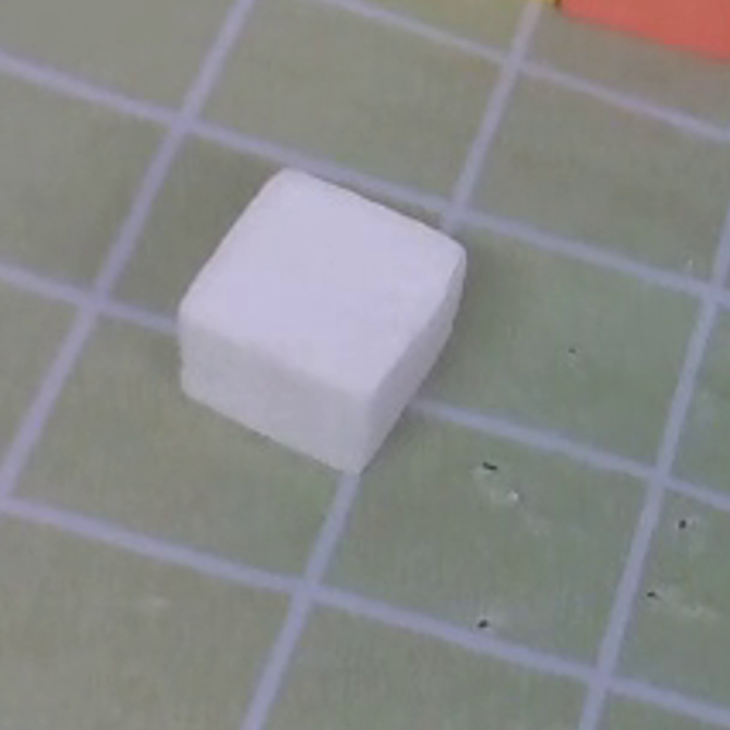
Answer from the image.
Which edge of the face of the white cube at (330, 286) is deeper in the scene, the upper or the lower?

the upper edge

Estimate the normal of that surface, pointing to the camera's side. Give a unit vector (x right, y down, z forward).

[0.00, -0.51, -0.86]

